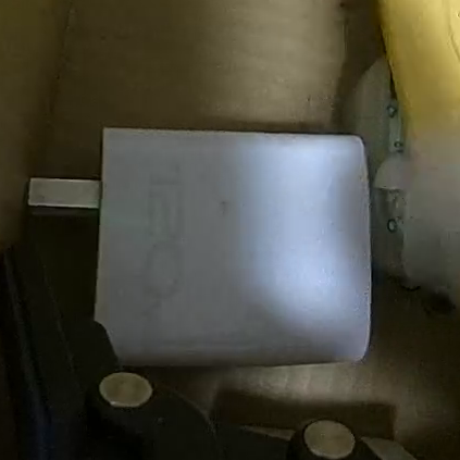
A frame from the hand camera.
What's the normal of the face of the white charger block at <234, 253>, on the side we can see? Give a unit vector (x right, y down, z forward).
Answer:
(0.24, -0.10, -0.97)
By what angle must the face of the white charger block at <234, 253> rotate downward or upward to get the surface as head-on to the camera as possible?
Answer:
turn it downward by 4 deg
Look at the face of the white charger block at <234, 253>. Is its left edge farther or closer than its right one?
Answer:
closer
